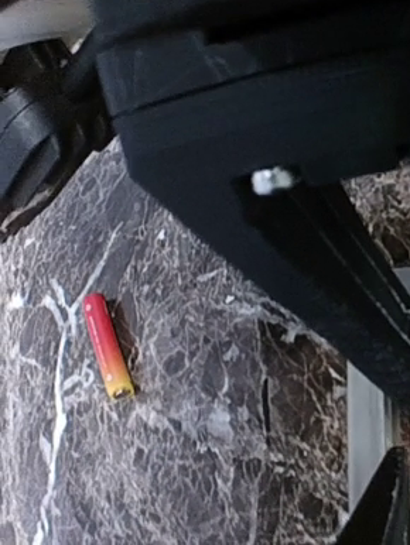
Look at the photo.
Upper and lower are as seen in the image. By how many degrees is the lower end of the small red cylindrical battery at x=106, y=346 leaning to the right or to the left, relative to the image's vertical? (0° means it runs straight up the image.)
17° to the right
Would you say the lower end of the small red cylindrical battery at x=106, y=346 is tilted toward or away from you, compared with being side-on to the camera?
toward me
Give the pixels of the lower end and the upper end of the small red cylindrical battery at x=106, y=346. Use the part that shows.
x=122, y=397 and x=91, y=294
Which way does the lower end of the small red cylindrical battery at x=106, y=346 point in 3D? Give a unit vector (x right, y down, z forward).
[0.33, 0.78, -0.54]
